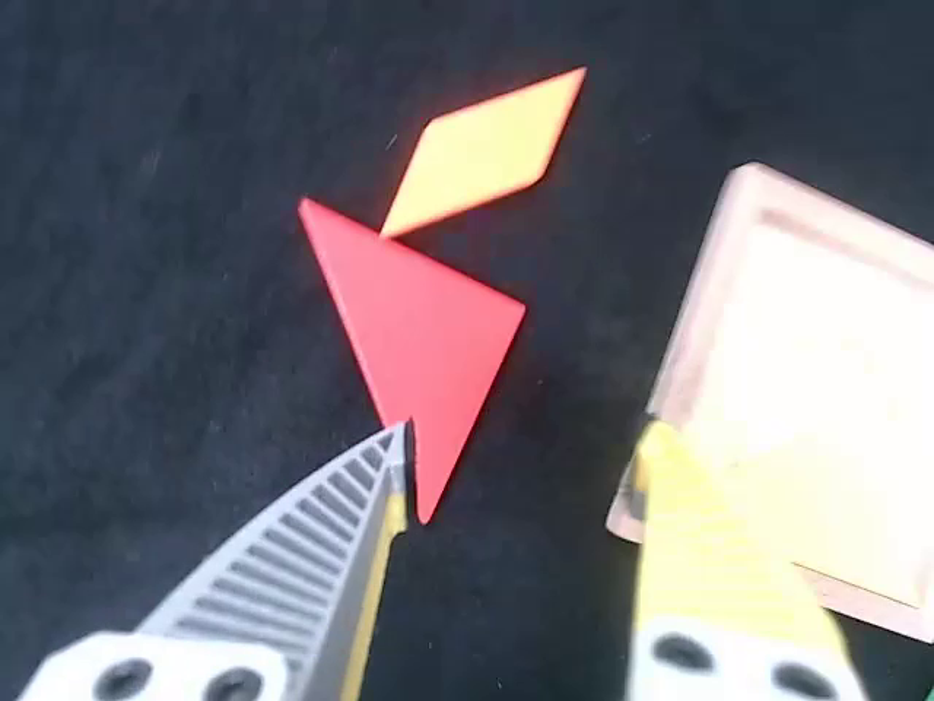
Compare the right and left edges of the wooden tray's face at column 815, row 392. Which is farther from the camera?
the right edge
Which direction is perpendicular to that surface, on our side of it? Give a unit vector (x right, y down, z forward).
(0.17, 0.05, -0.98)
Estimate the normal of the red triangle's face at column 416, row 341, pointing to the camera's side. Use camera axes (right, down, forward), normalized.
(0.17, 0.02, -0.99)
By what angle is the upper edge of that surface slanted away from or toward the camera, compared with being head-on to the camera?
0 degrees
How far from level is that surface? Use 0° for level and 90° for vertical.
1 degree
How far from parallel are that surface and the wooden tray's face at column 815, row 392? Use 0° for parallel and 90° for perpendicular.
2 degrees
